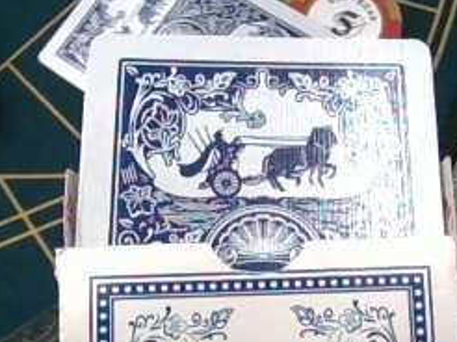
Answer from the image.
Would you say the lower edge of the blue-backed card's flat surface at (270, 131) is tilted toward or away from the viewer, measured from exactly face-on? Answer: Toward
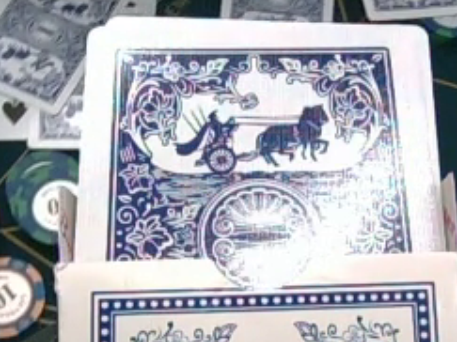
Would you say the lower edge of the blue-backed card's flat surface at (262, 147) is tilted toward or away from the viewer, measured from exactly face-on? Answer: Toward
